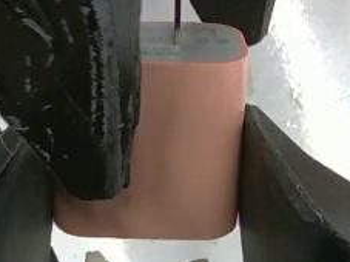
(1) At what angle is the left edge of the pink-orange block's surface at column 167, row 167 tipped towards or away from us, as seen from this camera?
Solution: 1 degree towards.
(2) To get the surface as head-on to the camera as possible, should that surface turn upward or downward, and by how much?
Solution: Turn it 29 degrees up.
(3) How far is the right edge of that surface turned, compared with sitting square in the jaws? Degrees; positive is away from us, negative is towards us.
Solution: -1
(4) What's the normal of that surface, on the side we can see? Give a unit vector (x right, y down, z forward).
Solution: (0.02, 0.44, -0.90)
